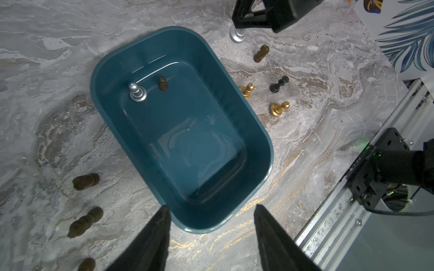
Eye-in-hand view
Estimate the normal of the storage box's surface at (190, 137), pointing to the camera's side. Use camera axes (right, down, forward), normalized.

(0.25, -0.11, -0.96)

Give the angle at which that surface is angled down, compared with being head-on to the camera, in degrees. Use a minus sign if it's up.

-6

